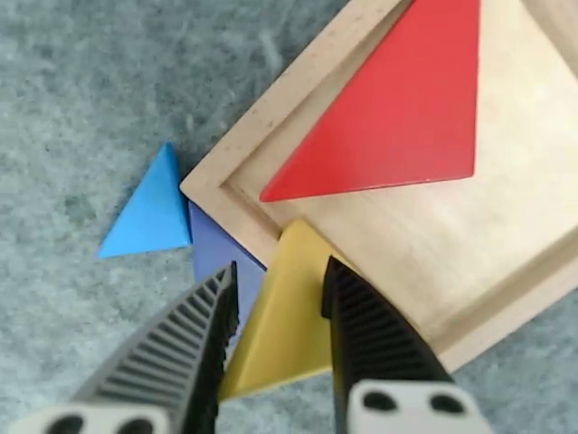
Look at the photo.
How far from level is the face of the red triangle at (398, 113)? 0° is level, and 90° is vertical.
1°

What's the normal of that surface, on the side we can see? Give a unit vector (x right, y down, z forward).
(0.00, 0.34, -0.94)

